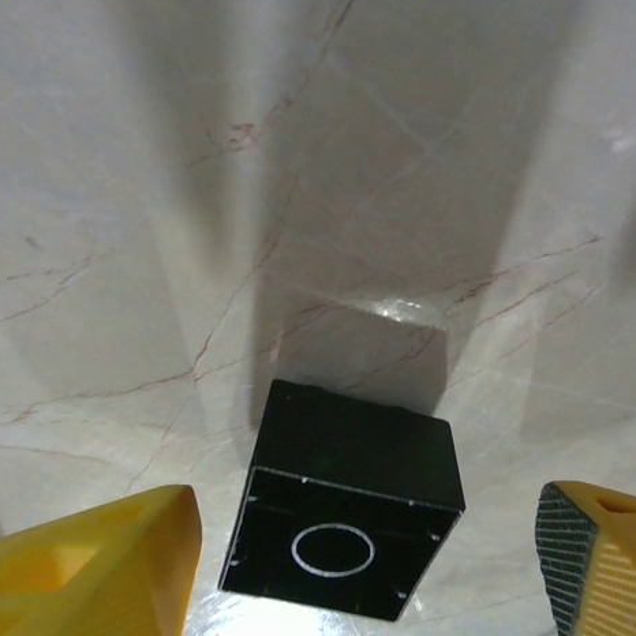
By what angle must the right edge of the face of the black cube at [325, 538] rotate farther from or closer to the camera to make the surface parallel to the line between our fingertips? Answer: Turn it 1 deg farther from the camera
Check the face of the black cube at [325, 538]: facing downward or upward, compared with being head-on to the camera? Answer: Down
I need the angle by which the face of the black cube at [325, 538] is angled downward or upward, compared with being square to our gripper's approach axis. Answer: 5 deg down
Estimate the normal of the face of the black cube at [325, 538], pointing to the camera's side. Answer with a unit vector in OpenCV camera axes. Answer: (-0.09, 0.53, -0.84)
